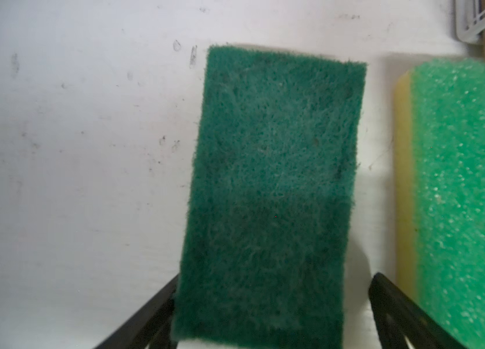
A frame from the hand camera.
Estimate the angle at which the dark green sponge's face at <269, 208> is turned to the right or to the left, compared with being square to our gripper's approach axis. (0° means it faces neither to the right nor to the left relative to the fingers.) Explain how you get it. Normal (right, down, forward): (-0.16, -0.03, -0.99)
Fingers: (0.15, -0.47, 0.87)
Result: 0°
